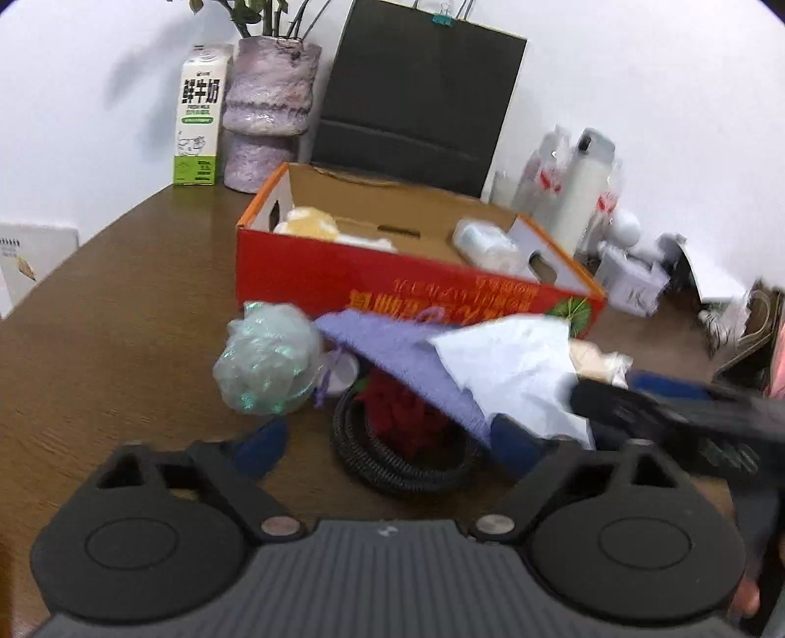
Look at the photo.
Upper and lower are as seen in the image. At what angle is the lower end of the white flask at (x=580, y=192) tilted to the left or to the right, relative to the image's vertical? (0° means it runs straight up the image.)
20 degrees to the left

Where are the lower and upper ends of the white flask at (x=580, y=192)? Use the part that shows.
(x=557, y=251) and (x=601, y=132)

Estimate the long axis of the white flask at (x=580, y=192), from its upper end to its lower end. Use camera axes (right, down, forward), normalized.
(-0.20, 0.81, 0.56)

